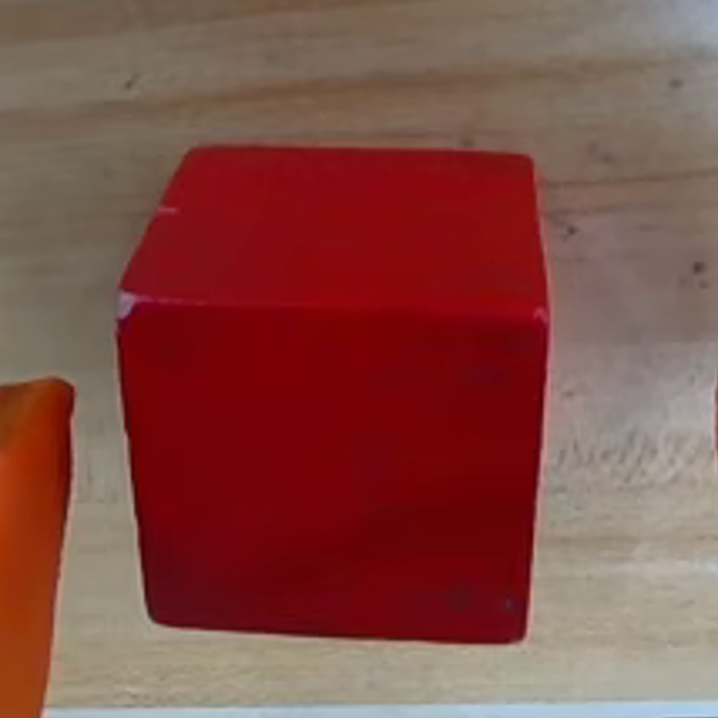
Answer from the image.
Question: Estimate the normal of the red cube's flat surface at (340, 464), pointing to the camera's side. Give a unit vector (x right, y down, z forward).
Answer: [-0.06, 0.52, -0.85]

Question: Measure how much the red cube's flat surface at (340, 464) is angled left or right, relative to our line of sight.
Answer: left by 5°

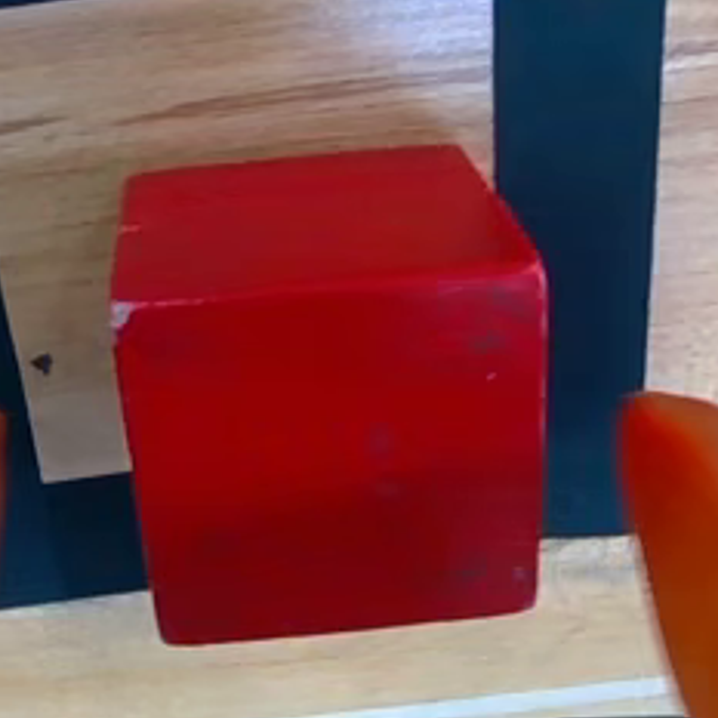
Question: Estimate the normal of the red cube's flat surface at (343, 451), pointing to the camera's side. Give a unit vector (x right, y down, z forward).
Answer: [0.11, 0.47, -0.88]

